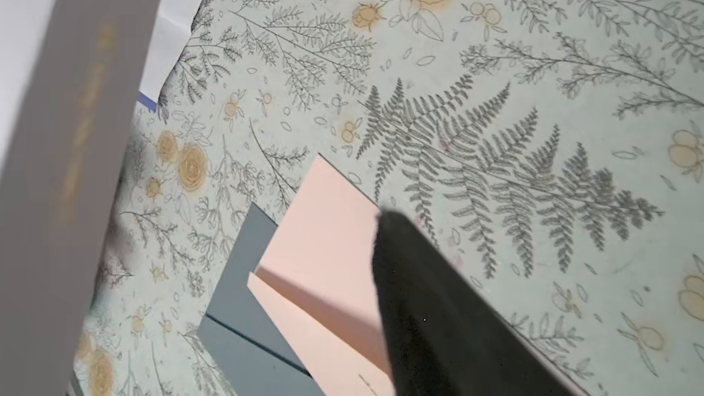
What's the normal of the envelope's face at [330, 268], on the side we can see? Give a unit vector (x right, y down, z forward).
[-0.45, 0.00, -0.89]
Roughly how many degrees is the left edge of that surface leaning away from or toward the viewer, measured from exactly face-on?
29° away from the viewer
